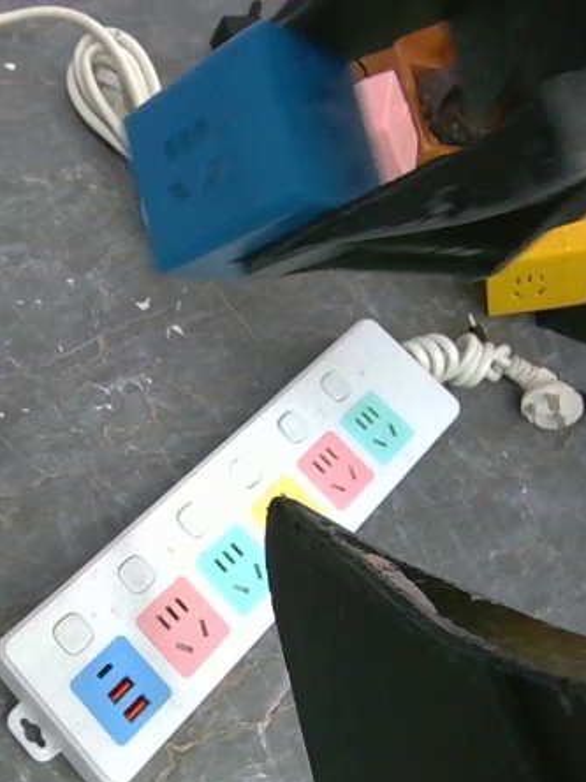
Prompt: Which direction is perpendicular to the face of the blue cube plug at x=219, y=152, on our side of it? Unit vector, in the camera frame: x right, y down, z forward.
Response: x=-0.51, y=0.04, z=-0.86

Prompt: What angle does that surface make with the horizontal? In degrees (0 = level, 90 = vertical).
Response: 67°

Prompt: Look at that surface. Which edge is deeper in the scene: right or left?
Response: left

